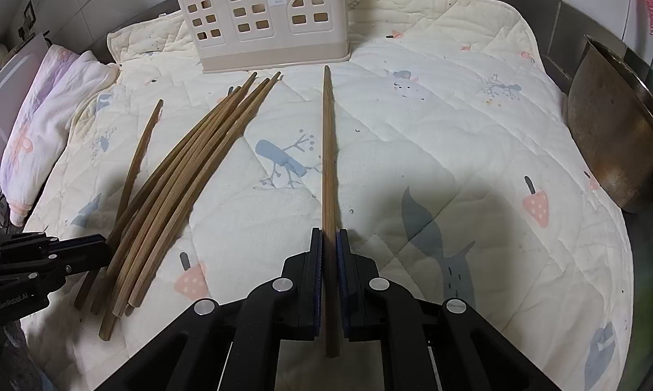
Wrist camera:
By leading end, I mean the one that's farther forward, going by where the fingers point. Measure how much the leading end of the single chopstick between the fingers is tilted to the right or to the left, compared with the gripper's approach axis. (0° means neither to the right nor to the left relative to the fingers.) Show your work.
Ends: upper (328, 66); lower (331, 357)
Axis, lower to upper (right, down, forward): (0.00, -0.82, 0.57)
Fingers: (0.00, -0.34, 0.94)
Result: 0 degrees
